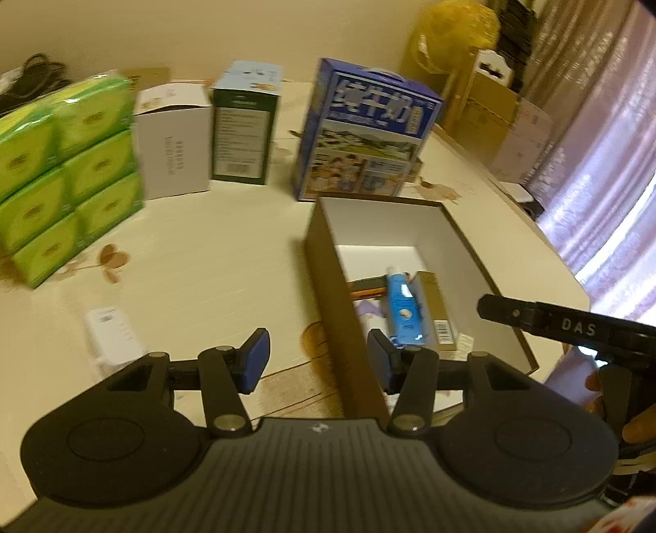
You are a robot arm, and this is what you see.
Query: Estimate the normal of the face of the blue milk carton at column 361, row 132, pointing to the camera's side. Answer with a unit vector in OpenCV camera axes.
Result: [0.22, 0.76, -0.61]
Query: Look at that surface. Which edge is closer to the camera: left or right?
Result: Left
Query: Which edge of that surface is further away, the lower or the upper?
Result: Lower
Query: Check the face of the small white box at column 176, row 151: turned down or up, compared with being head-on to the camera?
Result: Down
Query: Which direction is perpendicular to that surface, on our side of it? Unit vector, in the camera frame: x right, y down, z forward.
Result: [0.44, 0.74, -0.50]
